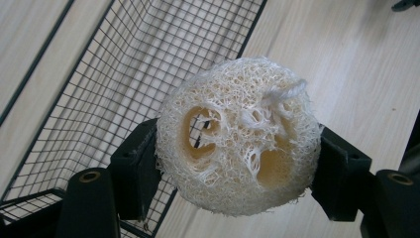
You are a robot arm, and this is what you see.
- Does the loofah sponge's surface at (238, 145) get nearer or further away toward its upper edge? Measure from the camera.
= nearer
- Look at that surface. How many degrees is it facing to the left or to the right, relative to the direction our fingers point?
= 5° left
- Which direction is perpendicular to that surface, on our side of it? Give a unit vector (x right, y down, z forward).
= x=-0.08, y=0.17, z=-0.98
